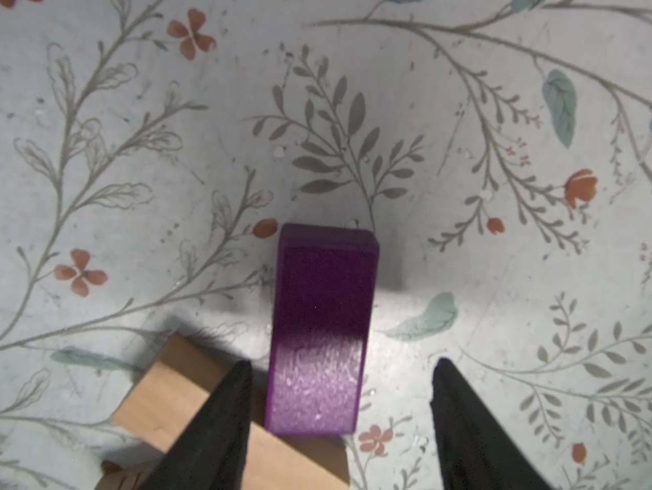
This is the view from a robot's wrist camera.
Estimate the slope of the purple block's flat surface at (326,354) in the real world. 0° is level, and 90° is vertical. 0 degrees.
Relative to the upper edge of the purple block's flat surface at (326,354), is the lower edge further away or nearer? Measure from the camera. Further away.
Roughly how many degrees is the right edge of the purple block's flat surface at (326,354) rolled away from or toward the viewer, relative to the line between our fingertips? Away by 5 degrees.
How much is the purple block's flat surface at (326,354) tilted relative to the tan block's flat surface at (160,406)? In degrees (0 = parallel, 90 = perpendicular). 3 degrees.
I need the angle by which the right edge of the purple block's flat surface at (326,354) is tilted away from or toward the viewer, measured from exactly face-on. Away by 4 degrees.
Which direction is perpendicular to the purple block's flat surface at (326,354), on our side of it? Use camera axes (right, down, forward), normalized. [0.05, 0.37, -0.93]
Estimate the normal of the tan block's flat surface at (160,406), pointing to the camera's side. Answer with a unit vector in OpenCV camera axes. [0.00, 0.37, -0.93]
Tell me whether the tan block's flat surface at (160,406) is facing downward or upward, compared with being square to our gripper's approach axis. Up.
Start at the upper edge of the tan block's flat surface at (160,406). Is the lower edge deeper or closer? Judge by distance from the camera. Deeper.
